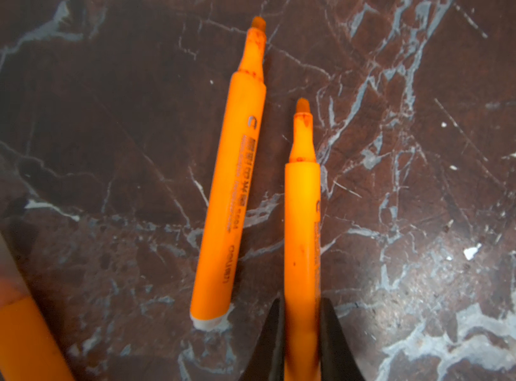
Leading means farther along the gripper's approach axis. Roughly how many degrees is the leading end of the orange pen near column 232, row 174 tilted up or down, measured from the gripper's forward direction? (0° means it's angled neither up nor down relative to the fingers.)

up by 63 deg

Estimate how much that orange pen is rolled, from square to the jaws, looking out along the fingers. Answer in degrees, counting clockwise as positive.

12

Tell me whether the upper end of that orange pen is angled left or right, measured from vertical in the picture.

right

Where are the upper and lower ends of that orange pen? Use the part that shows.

column 259, row 17 and column 205, row 330

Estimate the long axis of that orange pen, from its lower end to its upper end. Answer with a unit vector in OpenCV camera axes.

(0.18, -0.98, -0.03)

